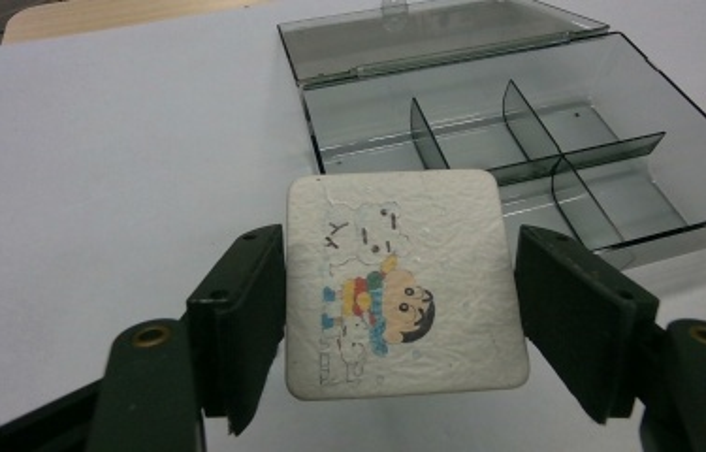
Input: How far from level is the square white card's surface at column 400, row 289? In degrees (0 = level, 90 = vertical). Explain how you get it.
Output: Normal (right, down, forward): [-0.03, -0.29, -0.96]
Up: [-0.01, -0.54, -0.84]
Result: 16°
